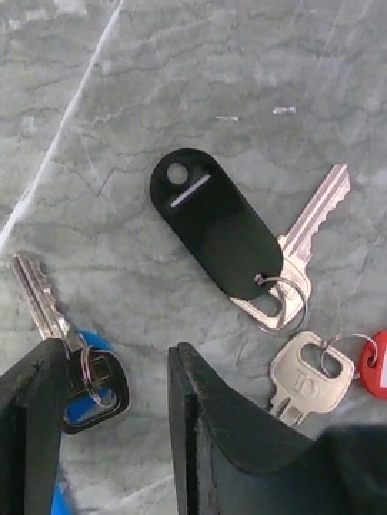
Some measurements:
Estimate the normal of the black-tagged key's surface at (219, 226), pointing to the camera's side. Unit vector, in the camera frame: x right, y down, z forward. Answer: x=0.18, y=0.04, z=-0.98
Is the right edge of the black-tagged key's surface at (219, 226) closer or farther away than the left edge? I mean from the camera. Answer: Farther away.
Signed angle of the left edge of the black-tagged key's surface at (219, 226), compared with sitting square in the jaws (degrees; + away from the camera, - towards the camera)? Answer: -5
